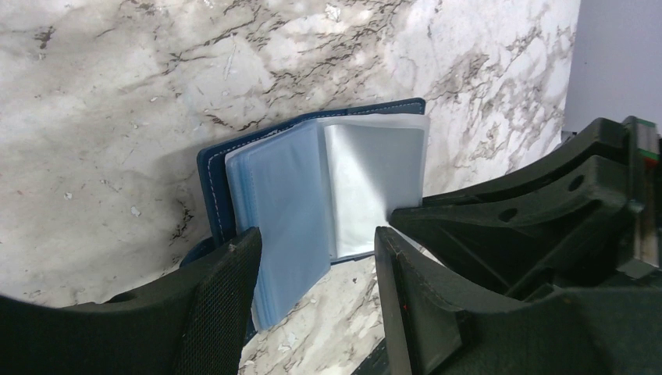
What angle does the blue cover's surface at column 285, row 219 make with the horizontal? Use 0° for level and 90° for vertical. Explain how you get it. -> Normal (right, down, forward): (0.83, 0.15, -0.54)
Up: (0.68, 0.23, -0.69)
Result: 13 deg.
